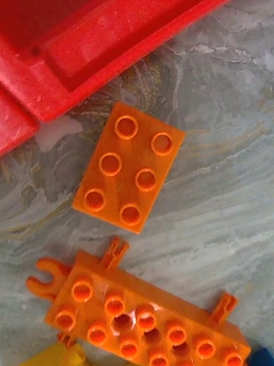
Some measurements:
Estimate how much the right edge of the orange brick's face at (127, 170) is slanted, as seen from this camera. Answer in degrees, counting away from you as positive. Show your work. Normal (right, down, forward): x=0.07, y=0.18, z=-0.98
Result: 2
